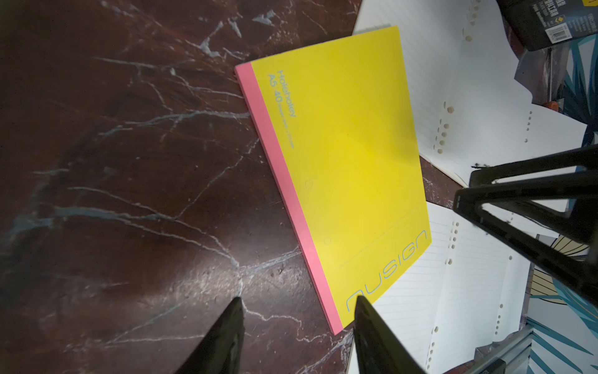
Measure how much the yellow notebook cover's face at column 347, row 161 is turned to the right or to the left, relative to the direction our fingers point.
29 degrees right
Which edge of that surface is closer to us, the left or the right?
left
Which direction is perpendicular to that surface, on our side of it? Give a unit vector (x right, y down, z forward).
[0.47, 0.11, -0.88]
